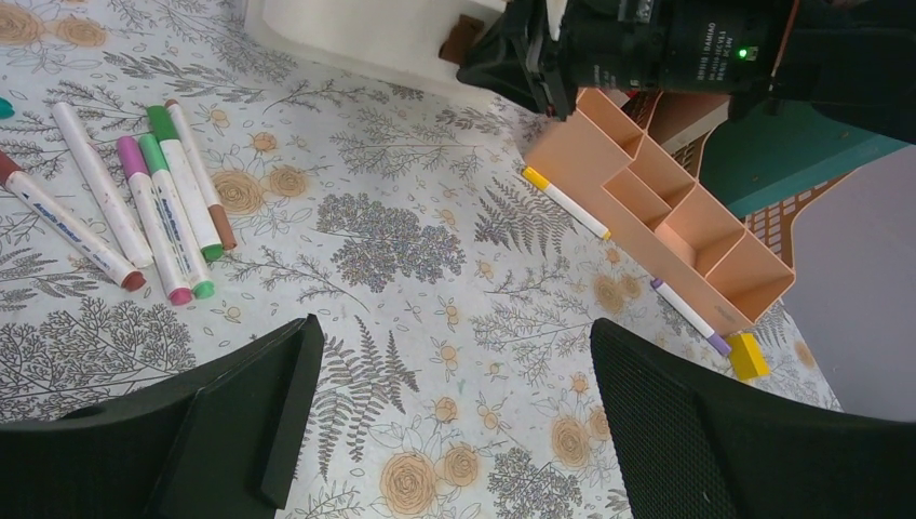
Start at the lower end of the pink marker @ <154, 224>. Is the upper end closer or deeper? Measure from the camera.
deeper

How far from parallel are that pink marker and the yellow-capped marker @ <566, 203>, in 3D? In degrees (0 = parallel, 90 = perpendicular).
34°

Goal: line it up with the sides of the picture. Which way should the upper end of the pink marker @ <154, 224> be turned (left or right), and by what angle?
turn it 20° right

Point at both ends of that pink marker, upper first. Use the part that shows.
<122, 137> and <183, 304>

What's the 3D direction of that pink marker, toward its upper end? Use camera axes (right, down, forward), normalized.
[-0.46, -0.85, 0.24]

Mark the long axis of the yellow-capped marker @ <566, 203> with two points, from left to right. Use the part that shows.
<524, 169> and <609, 237>

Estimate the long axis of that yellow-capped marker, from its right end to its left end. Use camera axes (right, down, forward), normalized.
[-0.80, -0.58, -0.16]

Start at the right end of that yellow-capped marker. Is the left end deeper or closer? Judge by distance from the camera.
closer

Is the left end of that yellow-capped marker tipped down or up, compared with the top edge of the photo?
up

